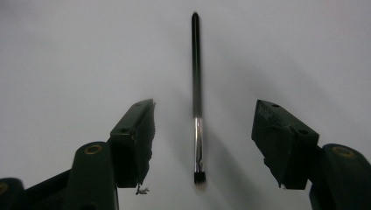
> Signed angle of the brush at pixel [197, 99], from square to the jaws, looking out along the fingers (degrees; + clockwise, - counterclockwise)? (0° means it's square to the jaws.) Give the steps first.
Ends: upper [195, 12]; lower [199, 184]
Axis, lower to upper (right, down, forward): x=-0.01, y=-0.97, z=0.24
Fingers: x=-0.01, y=-0.31, z=0.95
Result: -1
